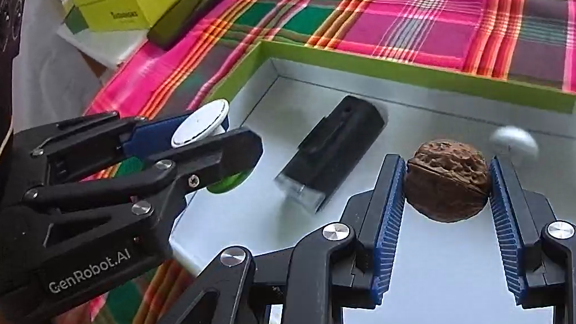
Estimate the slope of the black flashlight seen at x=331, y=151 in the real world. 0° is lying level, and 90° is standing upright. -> 0°.
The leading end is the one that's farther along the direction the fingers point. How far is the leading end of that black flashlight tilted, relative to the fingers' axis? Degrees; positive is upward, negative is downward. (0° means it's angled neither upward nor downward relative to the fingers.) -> 33
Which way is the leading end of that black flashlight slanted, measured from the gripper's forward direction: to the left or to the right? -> Right.
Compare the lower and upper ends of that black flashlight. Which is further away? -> Upper.
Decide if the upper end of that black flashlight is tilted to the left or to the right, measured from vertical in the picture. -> Right.
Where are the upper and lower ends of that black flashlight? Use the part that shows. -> x=369, y=100 and x=295, y=201
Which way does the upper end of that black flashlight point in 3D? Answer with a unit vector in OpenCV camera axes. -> [0.61, -0.77, 0.19]
